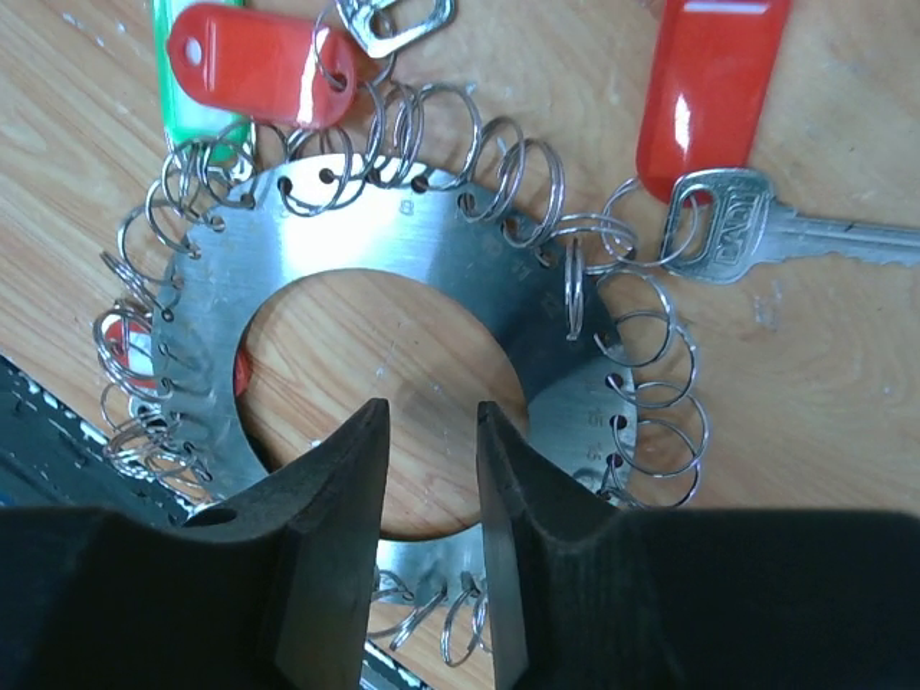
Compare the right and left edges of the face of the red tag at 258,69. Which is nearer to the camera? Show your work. Normal (right, down, forward): (-0.22, 0.34, -0.92)
Result: The right edge.
